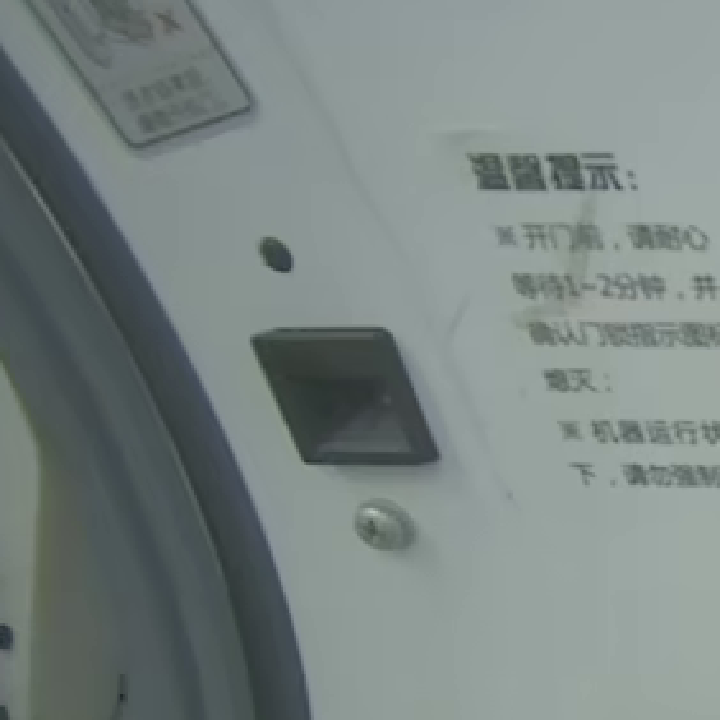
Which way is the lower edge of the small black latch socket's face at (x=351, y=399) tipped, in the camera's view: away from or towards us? Away from us.
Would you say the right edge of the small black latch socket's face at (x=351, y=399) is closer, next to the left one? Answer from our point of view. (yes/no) Yes.
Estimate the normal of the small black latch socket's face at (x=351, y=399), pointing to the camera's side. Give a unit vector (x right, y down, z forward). [-0.61, 0.38, -0.70]
